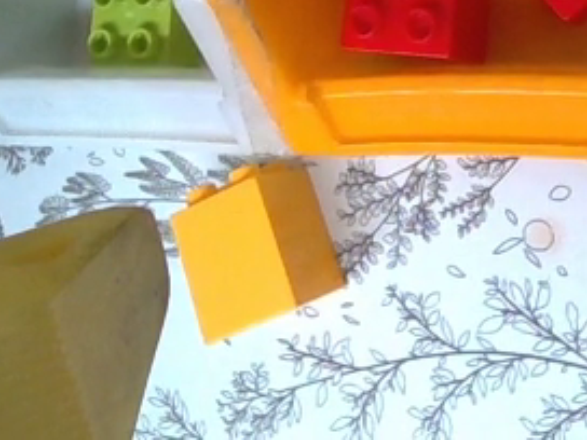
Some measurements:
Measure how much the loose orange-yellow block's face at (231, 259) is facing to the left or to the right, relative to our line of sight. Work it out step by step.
Normal (right, down, forward): [-0.45, 0.09, -0.89]
Result: 31° to the left
